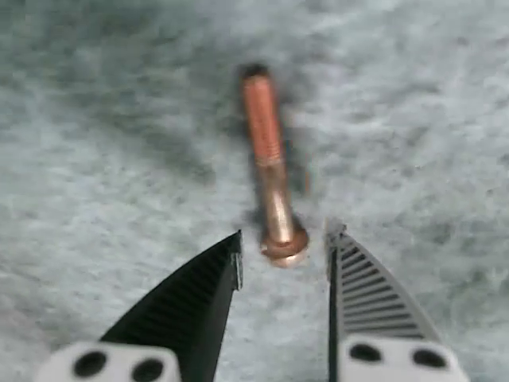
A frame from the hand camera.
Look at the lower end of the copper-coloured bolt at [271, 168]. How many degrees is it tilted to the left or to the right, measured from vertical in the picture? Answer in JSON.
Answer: {"direction": "right", "degrees": 10}
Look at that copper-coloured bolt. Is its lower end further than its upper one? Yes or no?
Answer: yes
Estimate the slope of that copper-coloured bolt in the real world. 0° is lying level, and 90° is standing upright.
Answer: 1 degree
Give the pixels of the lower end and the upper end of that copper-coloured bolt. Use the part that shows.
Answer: [289, 266] and [253, 66]
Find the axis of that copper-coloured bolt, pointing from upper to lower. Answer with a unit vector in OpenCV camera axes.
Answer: (0.17, 0.78, 0.60)
